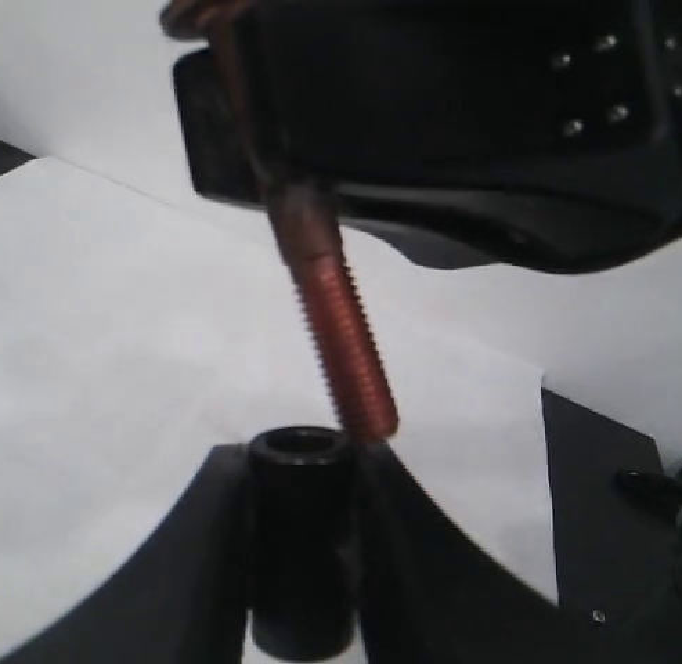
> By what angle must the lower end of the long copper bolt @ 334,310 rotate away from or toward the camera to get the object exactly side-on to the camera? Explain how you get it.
Ends: lower 380,440; upper 289,182
Axis, upper to lower (right, down, forward): (0.33, 0.94, 0.09)
Result: turn it 3 degrees toward the camera
